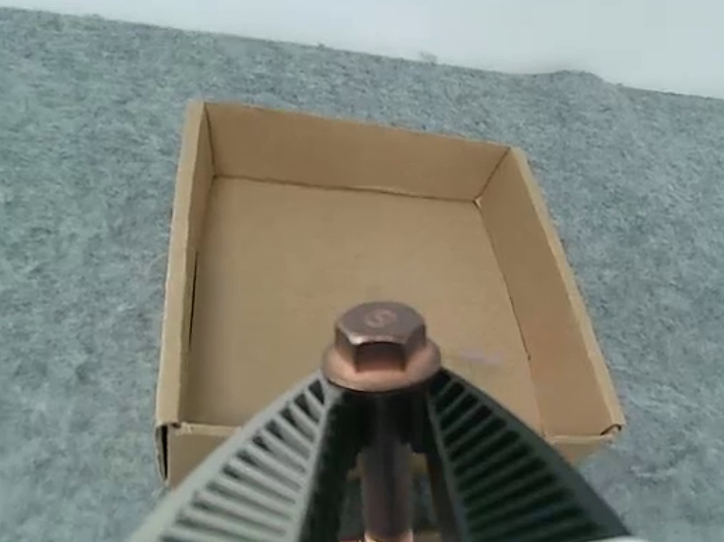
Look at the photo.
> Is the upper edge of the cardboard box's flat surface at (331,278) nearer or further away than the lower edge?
further away
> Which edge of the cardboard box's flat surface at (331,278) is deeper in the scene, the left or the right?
the right edge
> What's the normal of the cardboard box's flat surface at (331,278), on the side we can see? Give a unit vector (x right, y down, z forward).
x=0.17, y=-0.67, z=-0.72
